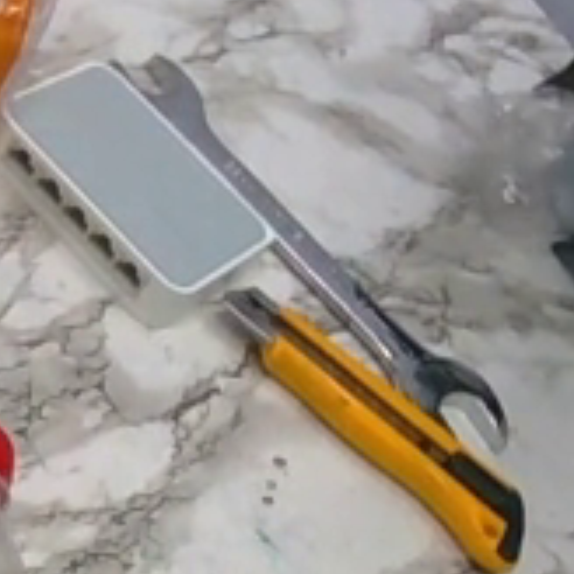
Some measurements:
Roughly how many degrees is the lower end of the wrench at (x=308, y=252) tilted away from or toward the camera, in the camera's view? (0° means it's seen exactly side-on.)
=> 10° toward
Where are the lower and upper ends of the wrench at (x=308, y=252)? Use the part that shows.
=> (x=493, y=454) and (x=125, y=52)
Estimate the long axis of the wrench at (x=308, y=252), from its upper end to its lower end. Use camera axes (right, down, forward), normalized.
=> x=0.66, y=0.73, z=-0.17
